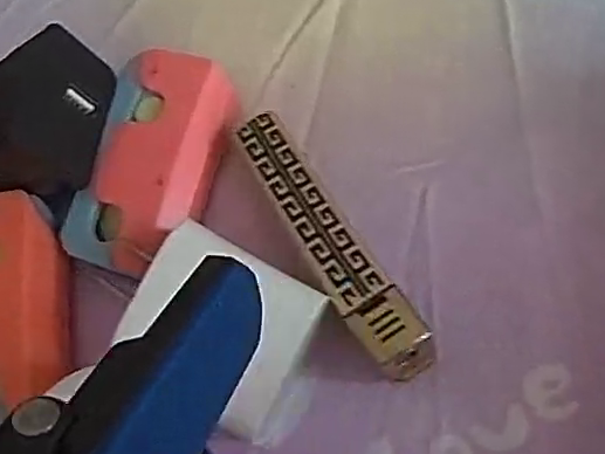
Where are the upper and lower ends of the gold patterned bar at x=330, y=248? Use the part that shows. x=250, y=118 and x=419, y=374
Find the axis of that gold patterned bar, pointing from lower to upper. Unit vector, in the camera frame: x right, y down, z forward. [-0.47, -0.75, 0.46]
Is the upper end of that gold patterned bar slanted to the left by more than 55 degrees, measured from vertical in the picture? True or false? False.
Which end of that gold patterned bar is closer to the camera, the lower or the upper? Lower.
